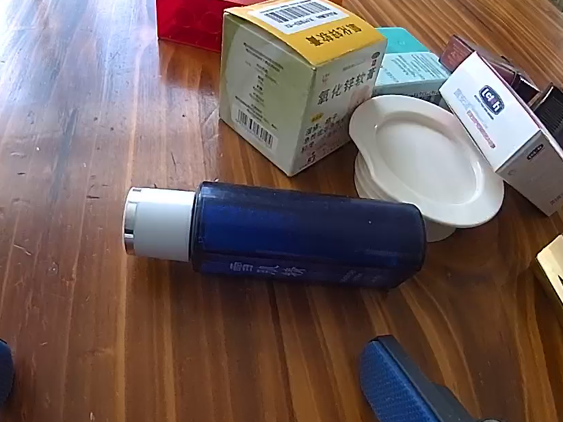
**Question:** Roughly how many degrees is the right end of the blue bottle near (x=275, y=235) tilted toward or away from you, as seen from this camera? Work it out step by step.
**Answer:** Ends: right (x=425, y=251); left (x=123, y=217)
Axis, left to right (right, down, forward): x=0.98, y=0.11, z=0.18
Result: Away from me by 12 degrees.

